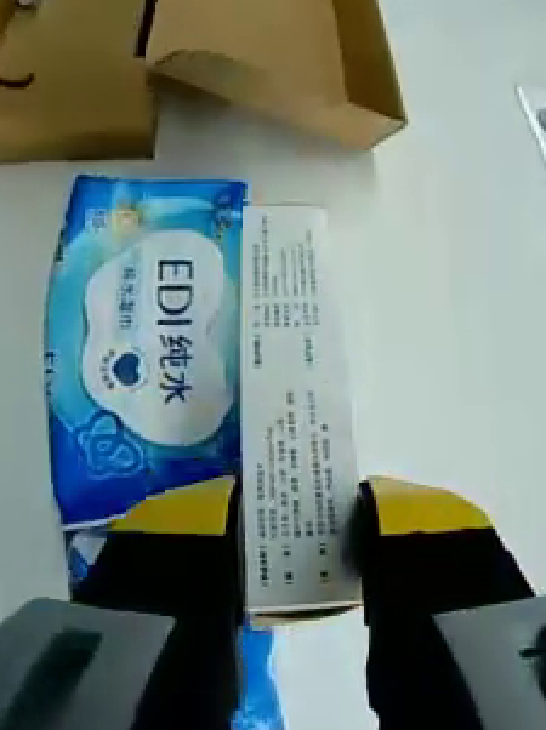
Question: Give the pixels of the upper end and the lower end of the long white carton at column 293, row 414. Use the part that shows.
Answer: column 284, row 206 and column 305, row 618

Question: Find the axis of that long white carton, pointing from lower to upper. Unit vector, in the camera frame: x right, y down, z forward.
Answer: [-0.03, -0.92, 0.39]

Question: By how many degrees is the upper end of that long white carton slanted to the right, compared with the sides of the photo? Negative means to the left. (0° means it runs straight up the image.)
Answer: -3

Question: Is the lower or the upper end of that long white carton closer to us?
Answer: Lower

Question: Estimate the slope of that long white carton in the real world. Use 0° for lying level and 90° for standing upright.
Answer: 11°

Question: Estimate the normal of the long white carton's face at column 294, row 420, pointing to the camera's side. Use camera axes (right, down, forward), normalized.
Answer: [-0.02, -0.39, -0.92]

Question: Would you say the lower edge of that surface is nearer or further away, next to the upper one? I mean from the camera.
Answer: Nearer

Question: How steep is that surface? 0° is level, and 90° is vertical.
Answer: 12°

